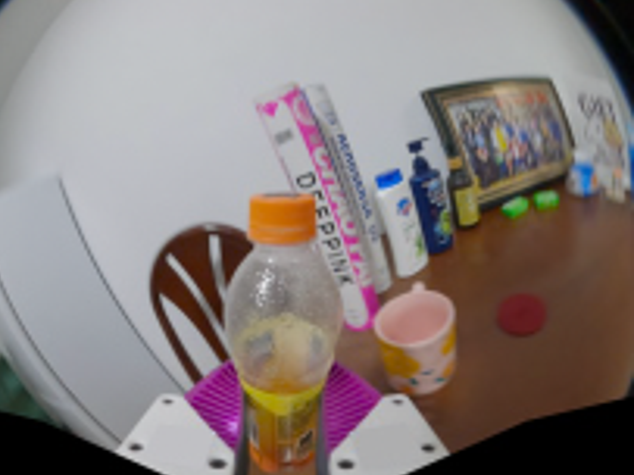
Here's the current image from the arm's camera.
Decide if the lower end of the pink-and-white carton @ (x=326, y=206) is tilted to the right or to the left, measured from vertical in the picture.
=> right
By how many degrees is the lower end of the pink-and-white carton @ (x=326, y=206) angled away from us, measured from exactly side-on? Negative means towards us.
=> 17
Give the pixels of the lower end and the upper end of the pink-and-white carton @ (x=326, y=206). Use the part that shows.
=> (x=372, y=326) and (x=273, y=89)
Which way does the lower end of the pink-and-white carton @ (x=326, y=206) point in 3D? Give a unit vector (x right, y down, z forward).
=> [0.37, 0.87, 0.32]
